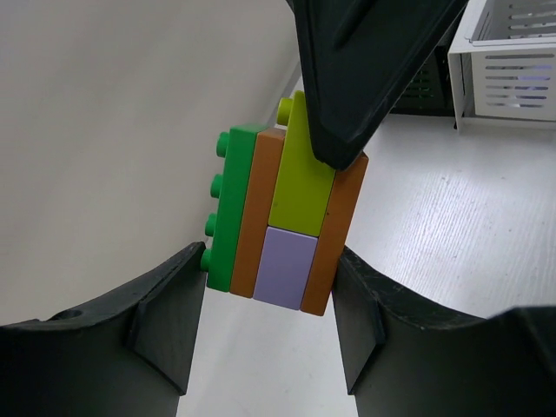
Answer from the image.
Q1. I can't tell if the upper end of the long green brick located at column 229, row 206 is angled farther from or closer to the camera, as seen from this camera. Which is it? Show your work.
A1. Ends: upper column 242, row 122; lower column 216, row 290
Axis, lower to upper (right, down, forward): [0.19, -0.93, -0.31]
Result: Closer to the camera

